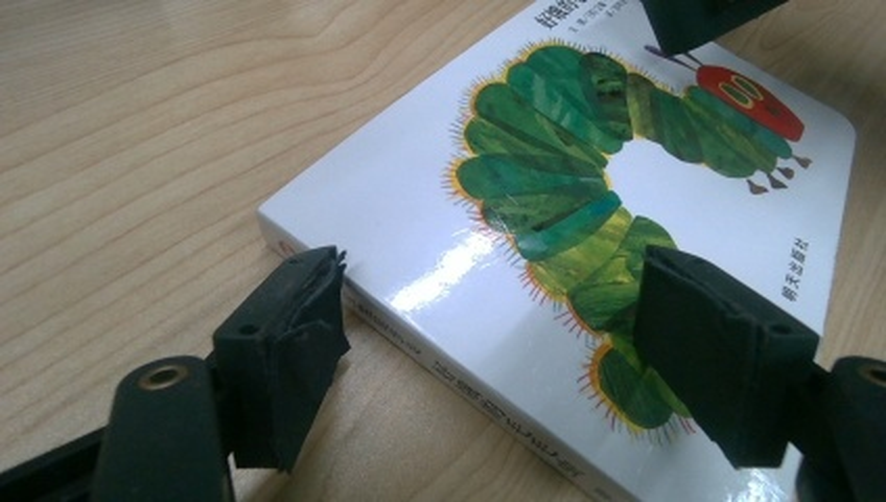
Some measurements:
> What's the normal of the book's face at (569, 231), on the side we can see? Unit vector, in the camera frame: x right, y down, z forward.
[0.19, -0.51, -0.84]
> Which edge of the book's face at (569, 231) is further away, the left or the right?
Right
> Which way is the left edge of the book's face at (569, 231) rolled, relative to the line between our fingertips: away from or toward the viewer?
Toward
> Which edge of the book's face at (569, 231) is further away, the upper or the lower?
Upper
